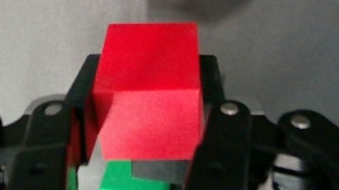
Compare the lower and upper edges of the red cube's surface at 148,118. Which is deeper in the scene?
lower

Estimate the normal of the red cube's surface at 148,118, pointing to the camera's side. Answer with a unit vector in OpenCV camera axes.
(0.02, 0.69, -0.73)

